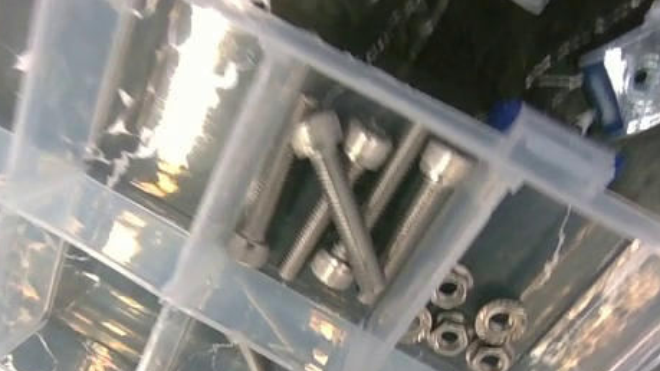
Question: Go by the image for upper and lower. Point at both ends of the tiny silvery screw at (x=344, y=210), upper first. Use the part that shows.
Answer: (x=308, y=117) and (x=379, y=300)

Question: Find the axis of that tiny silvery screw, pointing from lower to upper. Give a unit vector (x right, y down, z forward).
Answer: [-0.38, -0.91, -0.19]

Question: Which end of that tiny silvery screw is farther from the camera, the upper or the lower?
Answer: the lower end

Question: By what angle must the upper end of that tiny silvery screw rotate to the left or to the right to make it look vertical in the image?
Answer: turn it 21° to the right

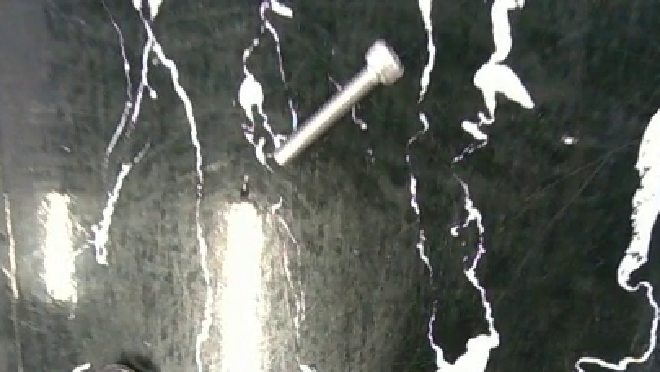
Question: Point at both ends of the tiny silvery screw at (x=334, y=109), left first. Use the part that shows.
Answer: (x=277, y=162) and (x=395, y=54)

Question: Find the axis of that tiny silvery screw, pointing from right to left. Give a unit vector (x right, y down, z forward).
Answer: [-0.75, 0.62, 0.25]

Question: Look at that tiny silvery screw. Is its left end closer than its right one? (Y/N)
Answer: N

